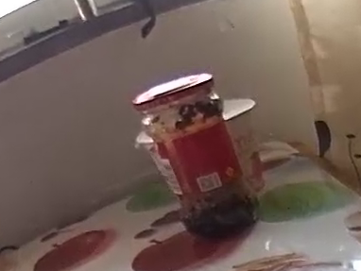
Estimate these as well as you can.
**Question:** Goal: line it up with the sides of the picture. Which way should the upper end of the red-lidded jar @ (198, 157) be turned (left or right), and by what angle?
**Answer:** Turn it 20 degrees right.

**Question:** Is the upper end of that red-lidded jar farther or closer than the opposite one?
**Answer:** Closer.

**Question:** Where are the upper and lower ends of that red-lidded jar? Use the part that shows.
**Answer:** (169, 80) and (226, 235)

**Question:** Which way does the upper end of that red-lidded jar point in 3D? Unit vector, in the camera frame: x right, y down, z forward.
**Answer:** x=-0.33, y=-0.92, z=-0.19

